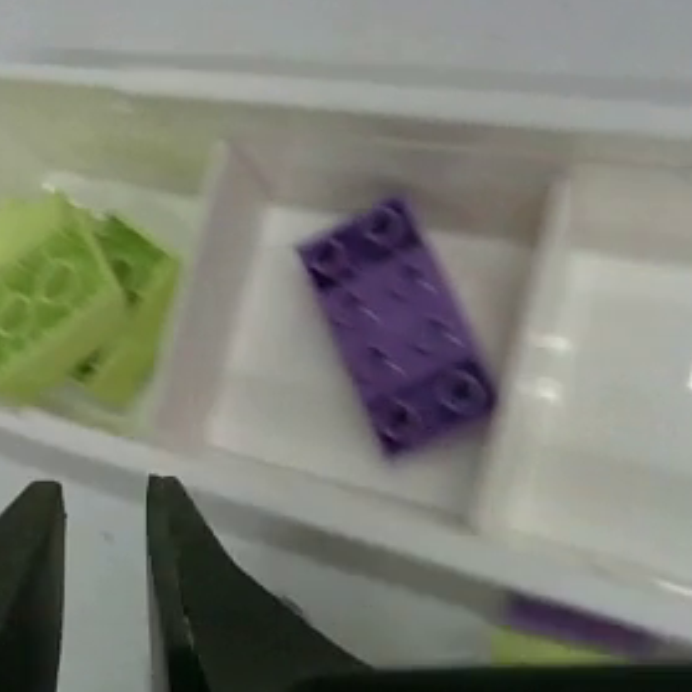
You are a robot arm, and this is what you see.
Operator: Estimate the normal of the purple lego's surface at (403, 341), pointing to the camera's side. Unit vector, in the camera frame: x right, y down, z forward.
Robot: (-0.29, -0.18, -0.94)
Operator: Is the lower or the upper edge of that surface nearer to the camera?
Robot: lower
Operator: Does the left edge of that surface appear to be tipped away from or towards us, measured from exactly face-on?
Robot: away
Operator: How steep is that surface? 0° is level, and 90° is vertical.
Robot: 1°
